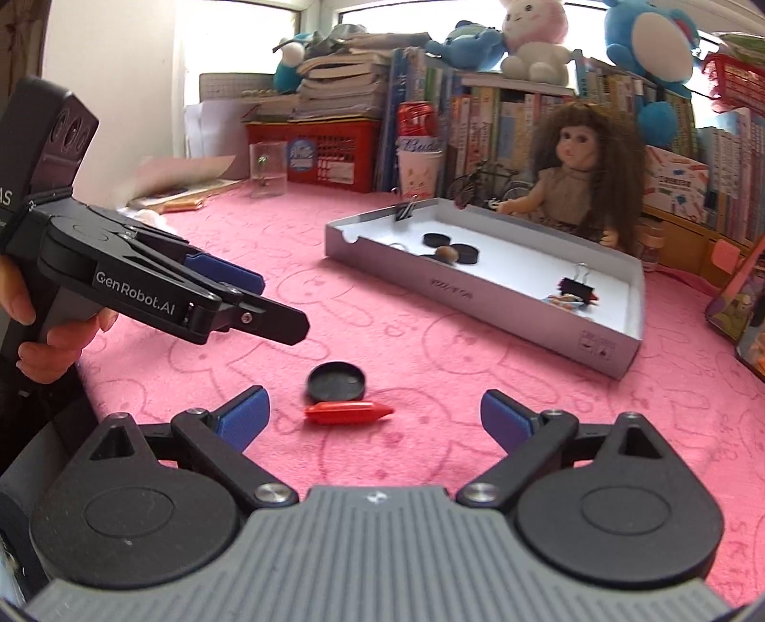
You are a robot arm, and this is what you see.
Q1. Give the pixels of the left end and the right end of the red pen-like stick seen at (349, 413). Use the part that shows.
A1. (304, 413) and (394, 411)

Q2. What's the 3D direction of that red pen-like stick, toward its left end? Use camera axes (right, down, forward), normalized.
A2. (-0.99, 0.00, -0.17)

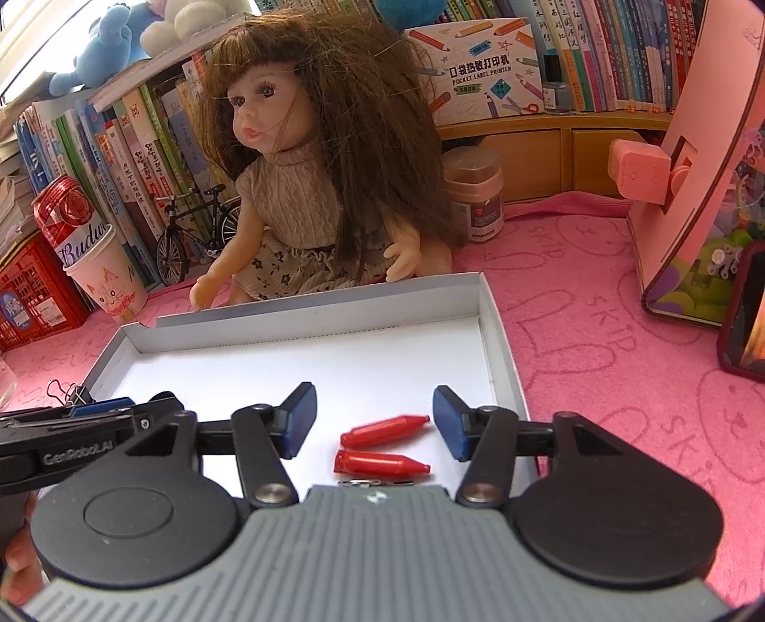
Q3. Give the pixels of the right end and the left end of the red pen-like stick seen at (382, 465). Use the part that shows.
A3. (430, 469) and (334, 460)

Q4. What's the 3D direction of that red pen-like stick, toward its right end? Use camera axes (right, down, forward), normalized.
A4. (0.97, 0.00, -0.23)

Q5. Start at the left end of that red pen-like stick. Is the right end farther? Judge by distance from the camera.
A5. no

